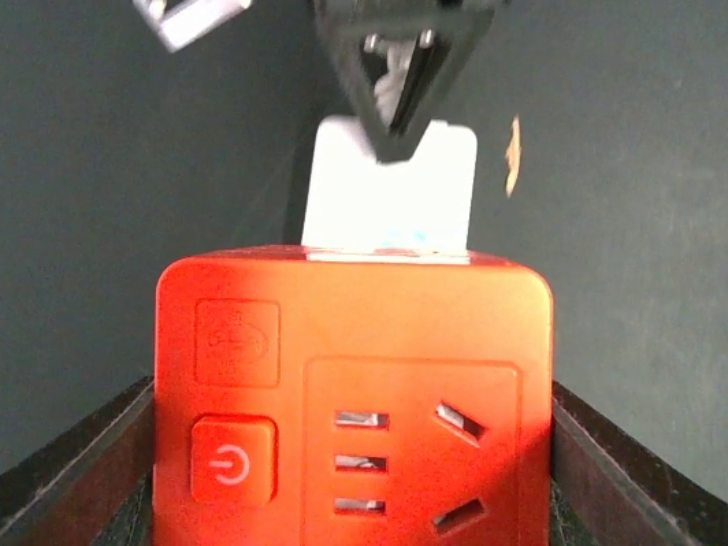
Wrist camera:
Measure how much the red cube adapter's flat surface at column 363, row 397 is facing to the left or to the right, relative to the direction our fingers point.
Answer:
Left by 4 deg.
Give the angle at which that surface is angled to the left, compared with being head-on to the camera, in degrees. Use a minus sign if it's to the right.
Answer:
3
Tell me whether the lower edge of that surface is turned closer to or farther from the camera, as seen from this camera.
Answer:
Farther.
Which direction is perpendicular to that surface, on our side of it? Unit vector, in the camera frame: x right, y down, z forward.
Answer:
(-0.04, 0.08, -1.00)
